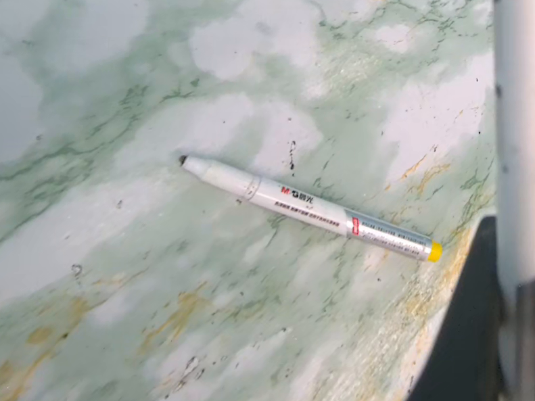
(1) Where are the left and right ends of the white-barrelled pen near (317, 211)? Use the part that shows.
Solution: (177, 161) and (440, 255)
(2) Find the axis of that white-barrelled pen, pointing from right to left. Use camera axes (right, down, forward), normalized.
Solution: (-0.89, -0.38, -0.25)
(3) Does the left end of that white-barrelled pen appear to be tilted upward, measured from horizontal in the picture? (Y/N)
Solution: Y
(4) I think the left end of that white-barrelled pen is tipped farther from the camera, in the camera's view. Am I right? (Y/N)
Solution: N
